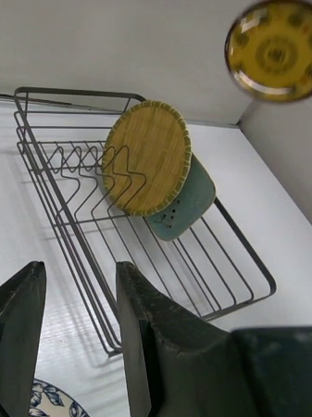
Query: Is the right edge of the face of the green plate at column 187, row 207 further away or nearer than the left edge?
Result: nearer
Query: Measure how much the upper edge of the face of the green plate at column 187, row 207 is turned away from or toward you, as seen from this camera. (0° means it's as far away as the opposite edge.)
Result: 1° toward me
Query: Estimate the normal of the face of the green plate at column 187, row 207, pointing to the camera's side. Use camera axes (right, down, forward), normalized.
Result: [-0.67, 0.02, -0.74]
